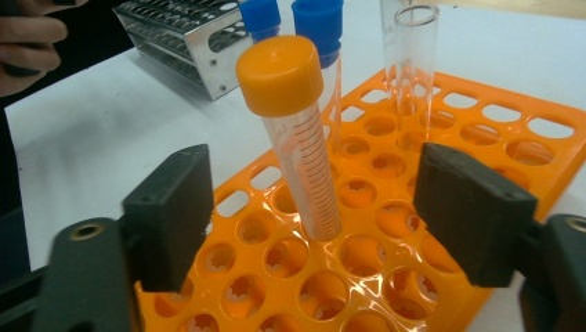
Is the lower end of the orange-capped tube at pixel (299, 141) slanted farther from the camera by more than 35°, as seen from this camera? yes
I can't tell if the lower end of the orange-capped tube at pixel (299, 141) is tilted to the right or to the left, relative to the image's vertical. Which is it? right
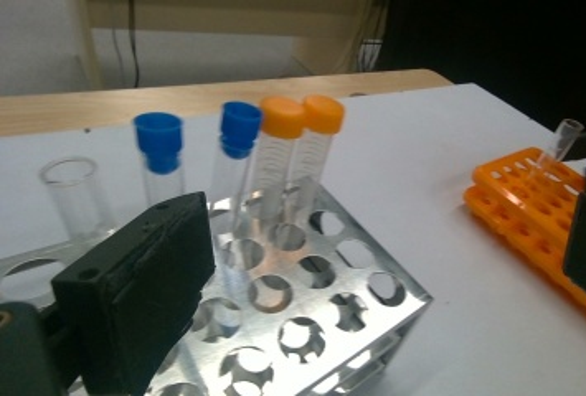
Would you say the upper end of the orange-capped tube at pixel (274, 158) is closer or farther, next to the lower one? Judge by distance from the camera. closer
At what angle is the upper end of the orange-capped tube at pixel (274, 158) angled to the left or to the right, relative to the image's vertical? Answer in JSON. {"direction": "right", "degrees": 10}
